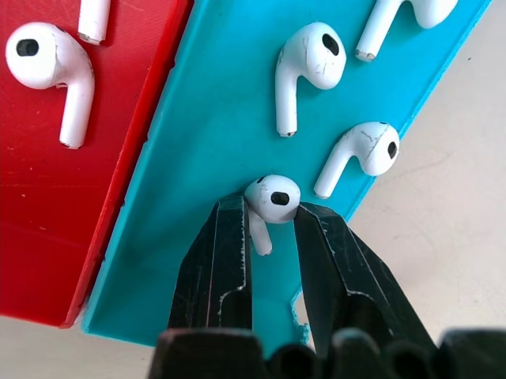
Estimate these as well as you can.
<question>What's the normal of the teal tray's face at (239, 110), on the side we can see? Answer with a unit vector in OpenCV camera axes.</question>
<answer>(0.17, 0.40, -0.90)</answer>
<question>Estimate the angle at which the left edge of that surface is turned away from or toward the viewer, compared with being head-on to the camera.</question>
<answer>Toward the viewer by 8°.</answer>
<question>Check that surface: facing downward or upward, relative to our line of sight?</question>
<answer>Downward.</answer>
